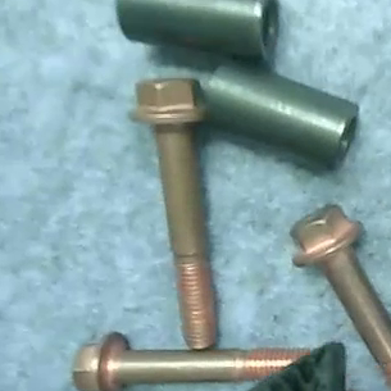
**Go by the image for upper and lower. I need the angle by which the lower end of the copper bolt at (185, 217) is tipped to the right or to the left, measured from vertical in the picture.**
8 degrees to the right.

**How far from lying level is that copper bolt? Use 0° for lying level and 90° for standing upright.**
7 degrees.

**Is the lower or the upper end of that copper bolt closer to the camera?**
The upper end.

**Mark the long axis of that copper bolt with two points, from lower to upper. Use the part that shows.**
(203, 348) and (167, 79)

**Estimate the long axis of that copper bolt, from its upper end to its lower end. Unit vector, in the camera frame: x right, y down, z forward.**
x=0.10, y=0.95, z=0.30

